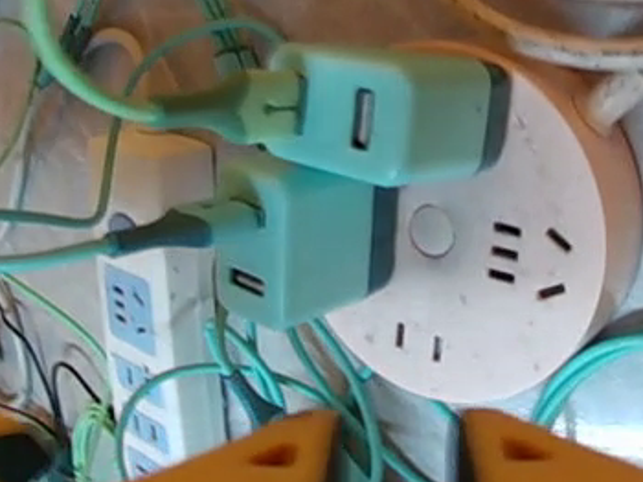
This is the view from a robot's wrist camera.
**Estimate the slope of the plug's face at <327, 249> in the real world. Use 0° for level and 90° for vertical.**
85°

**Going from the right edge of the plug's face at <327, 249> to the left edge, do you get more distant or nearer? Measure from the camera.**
nearer

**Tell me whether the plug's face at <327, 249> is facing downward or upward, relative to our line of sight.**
down

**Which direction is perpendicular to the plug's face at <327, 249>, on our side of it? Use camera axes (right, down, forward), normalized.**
(0.69, 0.36, -0.63)

